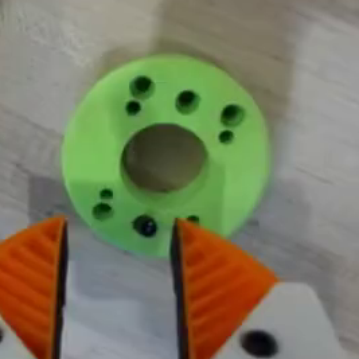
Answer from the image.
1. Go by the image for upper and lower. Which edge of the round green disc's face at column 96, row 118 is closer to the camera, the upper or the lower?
upper
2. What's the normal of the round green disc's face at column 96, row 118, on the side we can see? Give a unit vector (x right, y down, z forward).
(0.05, 0.32, -0.95)
